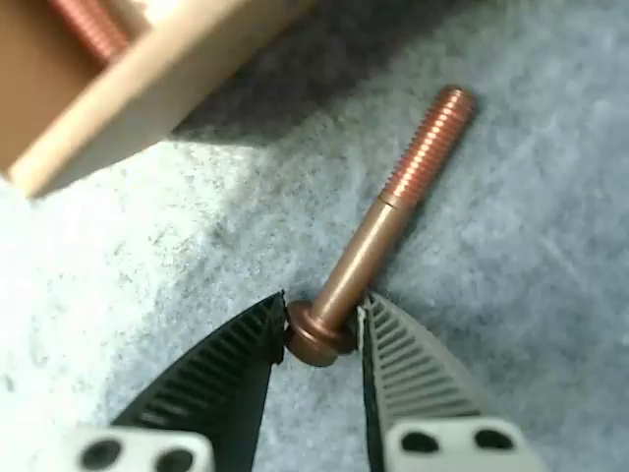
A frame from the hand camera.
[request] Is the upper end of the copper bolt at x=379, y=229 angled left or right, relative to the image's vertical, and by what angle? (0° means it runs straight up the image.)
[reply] Right by 31 degrees.
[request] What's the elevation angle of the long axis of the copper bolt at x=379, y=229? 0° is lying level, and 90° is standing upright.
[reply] 8 degrees.
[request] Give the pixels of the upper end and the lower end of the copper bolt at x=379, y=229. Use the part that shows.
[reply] x=464, y=90 and x=301, y=359
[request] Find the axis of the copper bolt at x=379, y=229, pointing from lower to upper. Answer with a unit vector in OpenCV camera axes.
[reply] x=0.49, y=-0.85, z=-0.21
